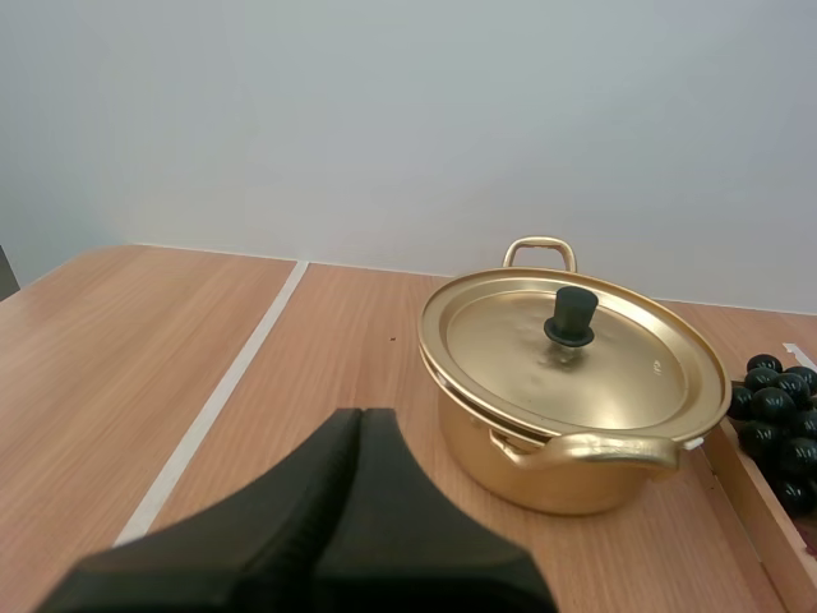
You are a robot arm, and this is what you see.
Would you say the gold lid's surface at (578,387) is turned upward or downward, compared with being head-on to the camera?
Up.
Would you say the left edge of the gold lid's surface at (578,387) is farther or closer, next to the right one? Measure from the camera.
Closer.
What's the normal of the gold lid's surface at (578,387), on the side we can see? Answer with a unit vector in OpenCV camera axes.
(0.08, -0.85, -0.51)
